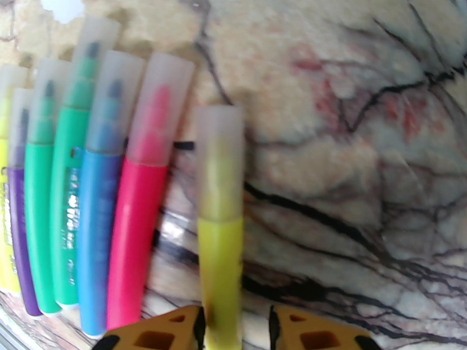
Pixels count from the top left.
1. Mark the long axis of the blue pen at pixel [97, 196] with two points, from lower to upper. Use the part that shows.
[95, 337] and [127, 53]
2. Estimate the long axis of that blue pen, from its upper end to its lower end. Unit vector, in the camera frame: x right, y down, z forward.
x=-0.24, y=0.96, z=0.15
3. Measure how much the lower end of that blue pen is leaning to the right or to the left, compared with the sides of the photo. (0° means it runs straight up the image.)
to the left by 7 degrees
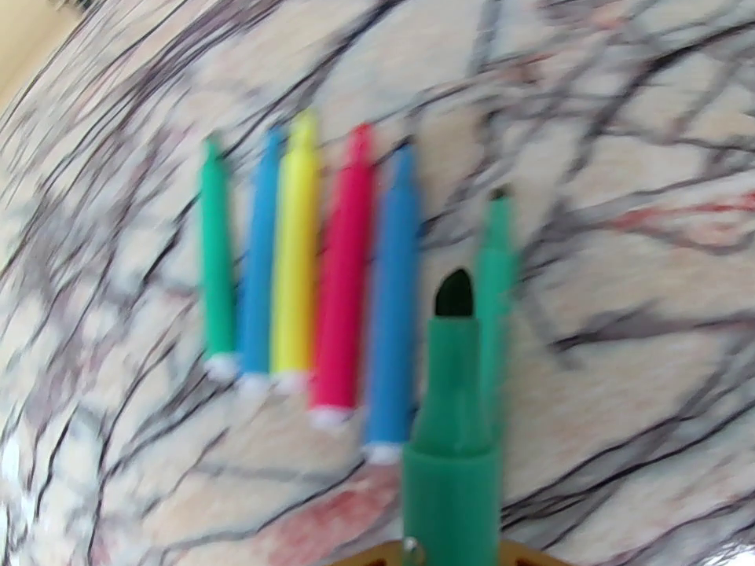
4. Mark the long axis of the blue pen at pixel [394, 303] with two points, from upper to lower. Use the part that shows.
[406, 141] and [386, 464]
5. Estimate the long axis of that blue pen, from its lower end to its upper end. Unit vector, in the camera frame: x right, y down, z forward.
x=0.07, y=-0.95, z=0.30
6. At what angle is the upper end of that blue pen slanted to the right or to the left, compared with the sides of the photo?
to the right by 4 degrees
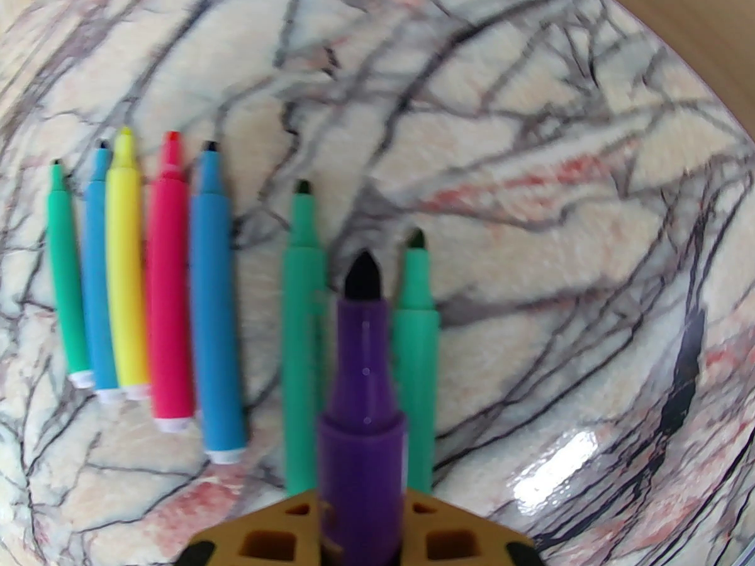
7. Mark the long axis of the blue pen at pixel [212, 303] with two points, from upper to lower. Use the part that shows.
[213, 141] and [228, 463]
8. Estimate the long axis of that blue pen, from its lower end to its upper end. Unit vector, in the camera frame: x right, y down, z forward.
x=-0.10, y=-0.98, z=0.16
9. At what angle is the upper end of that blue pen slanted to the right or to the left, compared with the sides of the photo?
to the left by 3 degrees
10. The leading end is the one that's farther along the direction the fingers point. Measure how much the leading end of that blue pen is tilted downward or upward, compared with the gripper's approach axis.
upward by 51 degrees
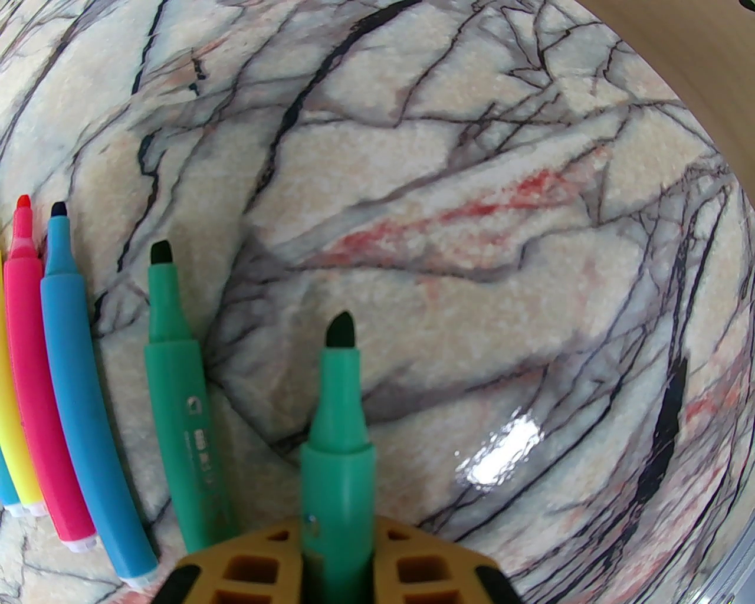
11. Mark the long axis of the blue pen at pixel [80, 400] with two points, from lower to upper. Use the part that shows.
[146, 586] and [61, 203]
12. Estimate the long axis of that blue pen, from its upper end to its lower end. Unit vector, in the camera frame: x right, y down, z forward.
x=0.23, y=0.97, z=-0.07
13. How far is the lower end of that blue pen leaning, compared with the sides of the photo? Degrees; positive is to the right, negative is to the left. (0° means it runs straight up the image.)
13
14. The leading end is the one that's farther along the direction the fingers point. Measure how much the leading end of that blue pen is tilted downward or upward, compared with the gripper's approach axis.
upward by 58 degrees
